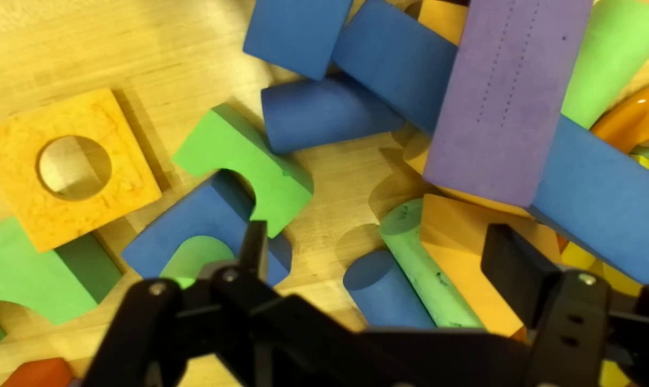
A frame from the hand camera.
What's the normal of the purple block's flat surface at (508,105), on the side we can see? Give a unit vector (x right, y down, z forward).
x=-0.25, y=0.04, z=-0.97
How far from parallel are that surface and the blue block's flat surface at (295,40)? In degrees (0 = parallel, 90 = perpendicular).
21 deg
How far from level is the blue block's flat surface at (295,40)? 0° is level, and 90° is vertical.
1 deg
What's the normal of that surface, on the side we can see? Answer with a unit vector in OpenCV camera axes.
x=0.02, y=0.30, z=-0.95
